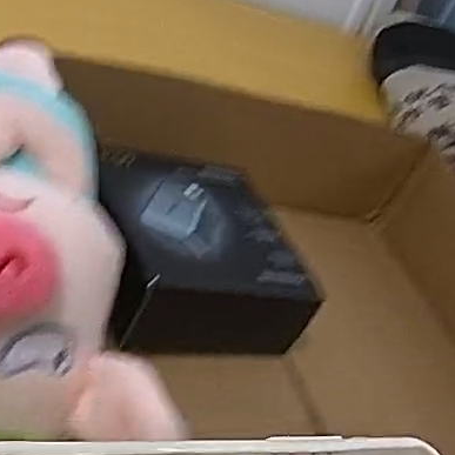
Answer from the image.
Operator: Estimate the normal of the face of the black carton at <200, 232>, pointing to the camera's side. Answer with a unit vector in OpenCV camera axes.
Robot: (0.47, -0.74, -0.48)
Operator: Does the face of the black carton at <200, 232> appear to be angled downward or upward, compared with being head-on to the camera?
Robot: up
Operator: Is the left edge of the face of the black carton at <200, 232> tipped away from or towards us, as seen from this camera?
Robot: towards
